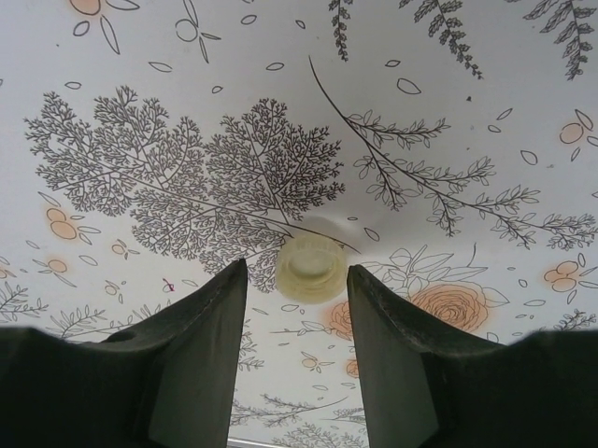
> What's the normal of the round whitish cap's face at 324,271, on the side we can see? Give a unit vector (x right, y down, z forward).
(0.06, 0.28, -0.96)
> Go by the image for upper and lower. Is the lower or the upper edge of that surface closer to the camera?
The upper edge
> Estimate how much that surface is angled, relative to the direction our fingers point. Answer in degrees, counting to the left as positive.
-5
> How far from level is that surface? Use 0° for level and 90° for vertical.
19 deg
